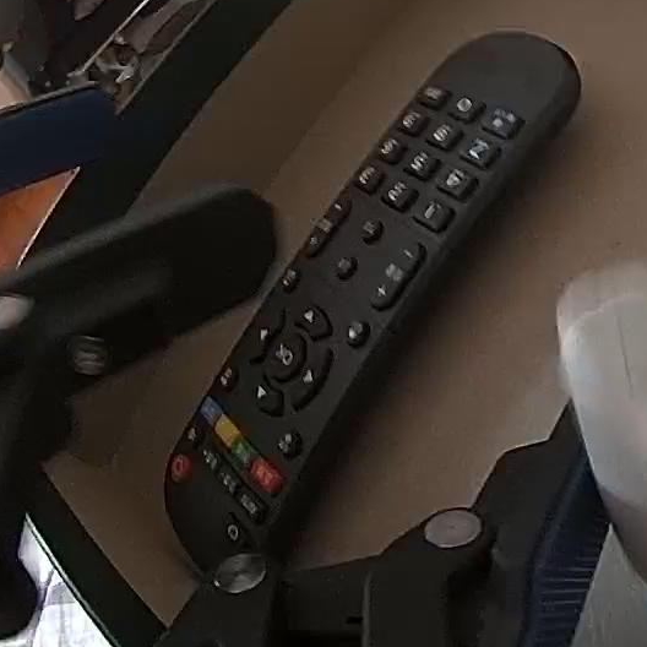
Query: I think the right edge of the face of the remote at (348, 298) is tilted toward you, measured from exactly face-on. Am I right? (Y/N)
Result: Y
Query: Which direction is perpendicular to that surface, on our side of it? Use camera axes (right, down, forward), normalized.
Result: x=-0.60, y=-0.42, z=-0.68
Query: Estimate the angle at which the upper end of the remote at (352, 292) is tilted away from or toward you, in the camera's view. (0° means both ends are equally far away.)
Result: 5° away
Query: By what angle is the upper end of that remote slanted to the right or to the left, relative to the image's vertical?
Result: 32° right
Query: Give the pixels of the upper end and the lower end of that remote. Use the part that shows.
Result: (541, 32) and (200, 569)
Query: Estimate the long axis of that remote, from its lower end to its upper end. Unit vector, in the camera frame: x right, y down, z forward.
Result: x=0.56, y=-0.83, z=0.01
